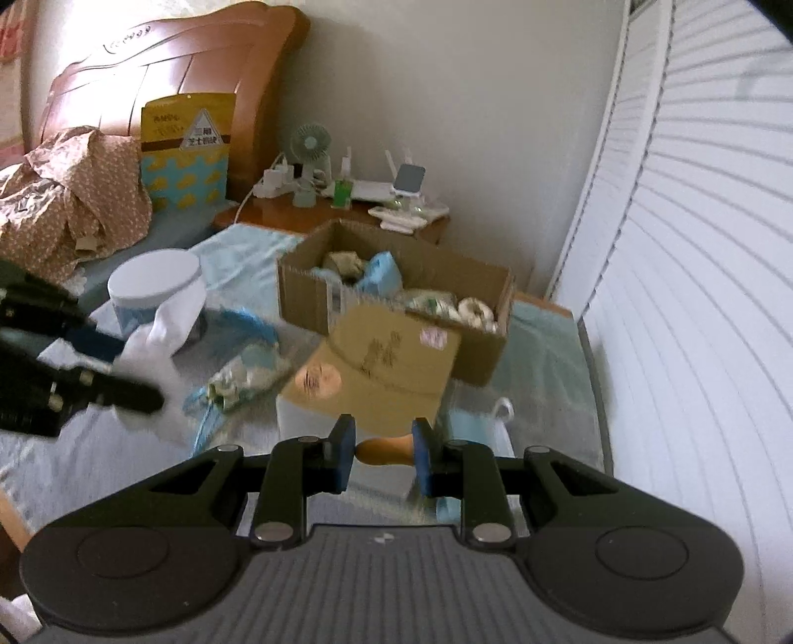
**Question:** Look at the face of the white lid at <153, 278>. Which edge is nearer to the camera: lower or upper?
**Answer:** the lower edge

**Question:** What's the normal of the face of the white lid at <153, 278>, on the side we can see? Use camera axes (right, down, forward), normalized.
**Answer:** x=0.15, y=-0.81, z=-0.57

